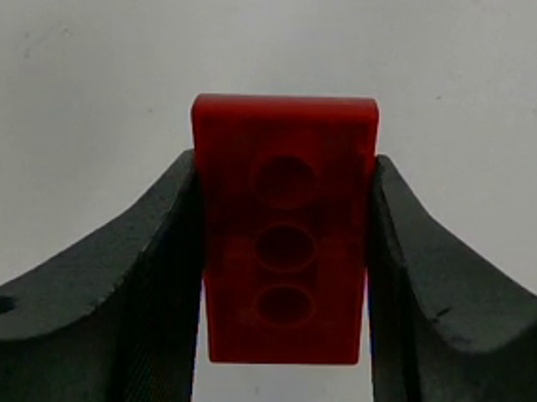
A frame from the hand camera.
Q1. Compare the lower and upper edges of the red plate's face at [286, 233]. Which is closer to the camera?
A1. upper

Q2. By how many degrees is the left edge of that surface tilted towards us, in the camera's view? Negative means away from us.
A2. -1

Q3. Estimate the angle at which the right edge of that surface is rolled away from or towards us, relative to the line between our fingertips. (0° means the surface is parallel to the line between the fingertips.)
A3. away by 2 degrees

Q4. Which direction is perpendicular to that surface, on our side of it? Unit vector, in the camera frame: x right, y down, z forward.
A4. (-0.03, 0.54, -0.84)

